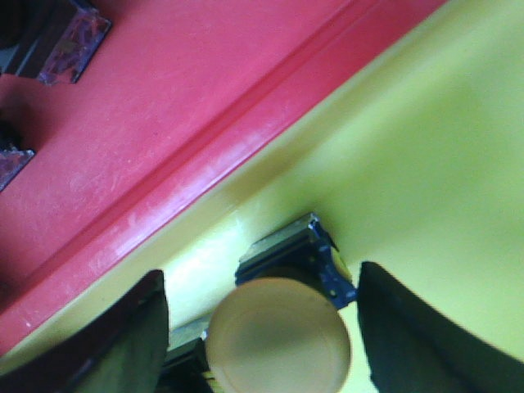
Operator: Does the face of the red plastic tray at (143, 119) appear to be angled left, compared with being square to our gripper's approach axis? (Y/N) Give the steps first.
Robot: Normal (right, down, forward): [-0.17, 0.18, -0.97]
Fingers: [-0.01, -0.37, 0.93]
Result: Y
